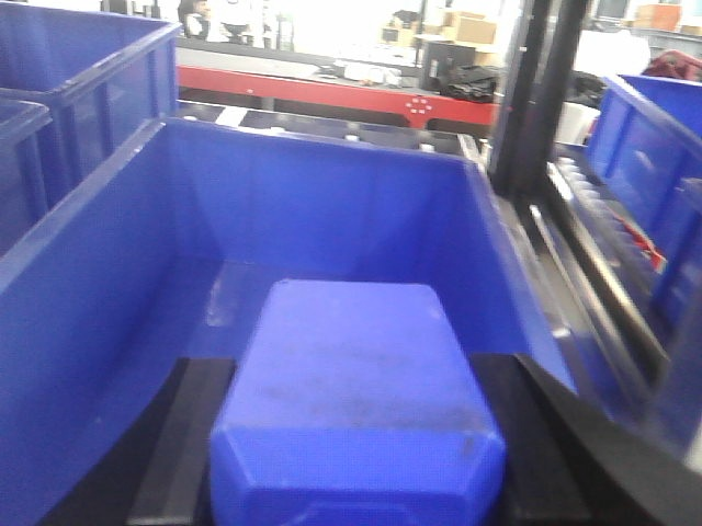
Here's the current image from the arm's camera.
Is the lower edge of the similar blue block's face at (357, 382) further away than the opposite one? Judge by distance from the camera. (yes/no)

no

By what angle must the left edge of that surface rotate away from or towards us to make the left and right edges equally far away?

turn it 6° away from us

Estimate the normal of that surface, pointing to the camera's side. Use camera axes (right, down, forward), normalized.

(0.06, -0.92, -0.40)

